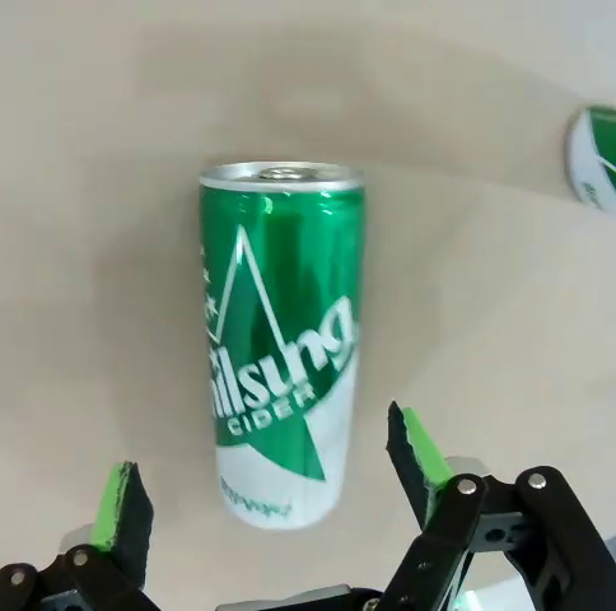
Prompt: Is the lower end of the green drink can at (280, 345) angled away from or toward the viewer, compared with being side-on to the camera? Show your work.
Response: Ends: lower (279, 528); upper (276, 161)
Axis, upper to lower (right, down, forward): (-0.01, 0.92, 0.39)
Result: away from the viewer

